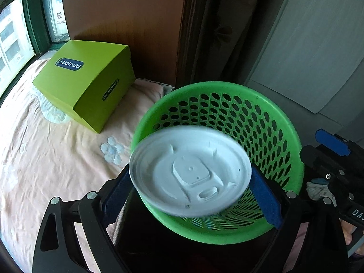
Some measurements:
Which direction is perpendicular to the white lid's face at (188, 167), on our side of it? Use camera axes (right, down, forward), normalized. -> (-0.04, -0.45, -0.89)
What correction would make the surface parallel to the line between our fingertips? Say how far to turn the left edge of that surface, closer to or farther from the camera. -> 0 degrees.
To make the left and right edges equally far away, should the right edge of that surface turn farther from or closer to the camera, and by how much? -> 0 degrees.
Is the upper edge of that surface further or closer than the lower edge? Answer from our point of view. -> Further.
